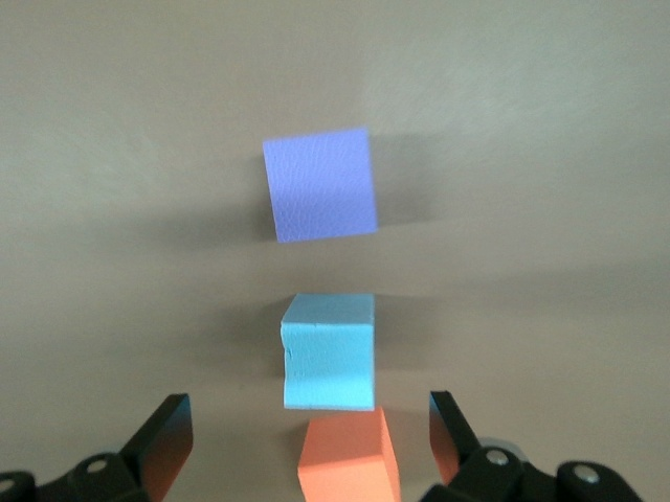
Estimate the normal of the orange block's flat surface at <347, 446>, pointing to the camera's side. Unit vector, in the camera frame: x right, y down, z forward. (-0.25, -0.95, -0.19)
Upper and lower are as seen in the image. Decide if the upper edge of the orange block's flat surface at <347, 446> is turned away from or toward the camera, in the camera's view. Away
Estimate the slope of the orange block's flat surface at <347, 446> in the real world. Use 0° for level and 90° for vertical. 89 degrees
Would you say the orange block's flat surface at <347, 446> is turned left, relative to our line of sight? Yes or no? Yes
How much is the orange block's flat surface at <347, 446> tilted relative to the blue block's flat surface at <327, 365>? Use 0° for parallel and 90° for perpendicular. 85 degrees
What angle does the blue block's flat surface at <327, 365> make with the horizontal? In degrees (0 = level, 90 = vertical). 6 degrees
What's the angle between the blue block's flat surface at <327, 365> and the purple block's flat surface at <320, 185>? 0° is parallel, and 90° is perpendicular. 5 degrees
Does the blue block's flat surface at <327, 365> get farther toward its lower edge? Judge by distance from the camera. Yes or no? Yes
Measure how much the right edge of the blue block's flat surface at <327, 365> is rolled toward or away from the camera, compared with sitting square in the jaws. Toward by 6 degrees
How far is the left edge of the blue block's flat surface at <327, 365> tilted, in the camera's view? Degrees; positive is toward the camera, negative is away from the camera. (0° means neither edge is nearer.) -7
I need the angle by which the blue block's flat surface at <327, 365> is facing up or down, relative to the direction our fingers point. Down by 1 degree
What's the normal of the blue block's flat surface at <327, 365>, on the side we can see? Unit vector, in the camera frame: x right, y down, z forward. (-0.10, 0.13, -0.99)
